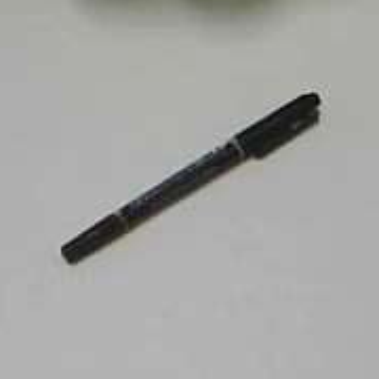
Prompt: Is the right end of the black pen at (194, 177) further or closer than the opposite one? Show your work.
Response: Ends: right (321, 101); left (63, 256)
Axis, left to right (right, down, forward): x=0.81, y=-0.49, z=0.33
Result: Further

